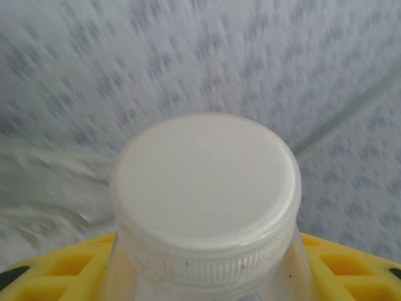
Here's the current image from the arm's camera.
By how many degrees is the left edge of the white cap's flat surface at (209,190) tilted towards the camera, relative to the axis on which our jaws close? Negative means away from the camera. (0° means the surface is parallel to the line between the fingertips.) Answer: 3
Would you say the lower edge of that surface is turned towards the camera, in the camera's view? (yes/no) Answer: yes
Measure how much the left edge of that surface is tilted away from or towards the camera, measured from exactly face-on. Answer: 4° towards
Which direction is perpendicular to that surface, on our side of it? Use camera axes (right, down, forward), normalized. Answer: x=0.03, y=-0.68, z=-0.73
